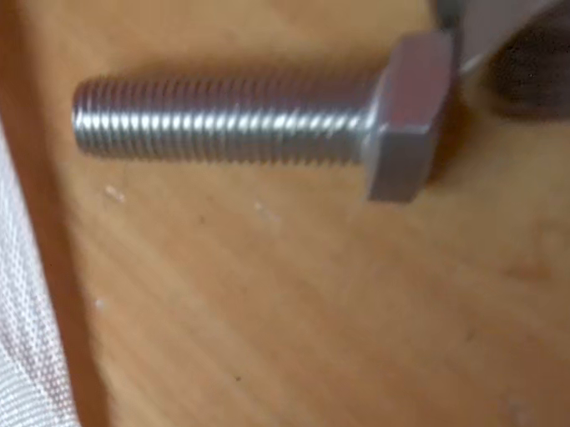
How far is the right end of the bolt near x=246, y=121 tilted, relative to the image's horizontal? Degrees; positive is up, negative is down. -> -1
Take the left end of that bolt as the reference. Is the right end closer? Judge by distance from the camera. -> Yes.
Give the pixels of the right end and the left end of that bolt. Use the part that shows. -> x=442, y=123 and x=72, y=118
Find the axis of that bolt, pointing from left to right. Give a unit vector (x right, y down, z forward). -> (0.97, 0.13, -0.22)
